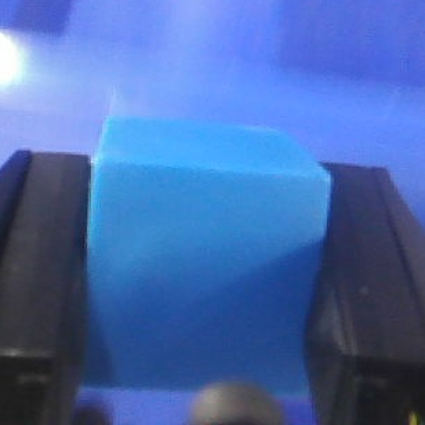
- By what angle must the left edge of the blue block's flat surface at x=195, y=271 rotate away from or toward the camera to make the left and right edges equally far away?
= Turn it 6 degrees away from the camera.
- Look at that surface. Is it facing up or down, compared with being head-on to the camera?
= Down.
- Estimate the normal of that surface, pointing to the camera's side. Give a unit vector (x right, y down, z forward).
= (0.11, 0.44, -0.89)
